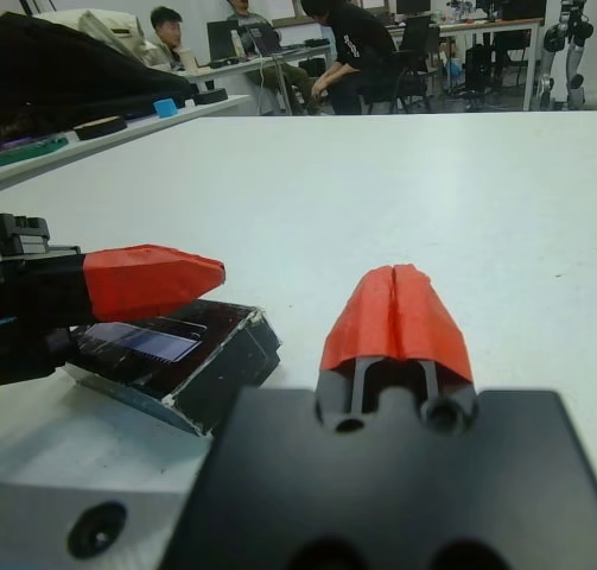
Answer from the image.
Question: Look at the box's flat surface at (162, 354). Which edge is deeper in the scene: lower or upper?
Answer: upper

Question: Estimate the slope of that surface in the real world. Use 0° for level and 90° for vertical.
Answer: 4 degrees

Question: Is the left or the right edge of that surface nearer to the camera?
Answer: right

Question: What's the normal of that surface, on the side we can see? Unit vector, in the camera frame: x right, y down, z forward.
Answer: [-0.33, -0.78, -0.53]

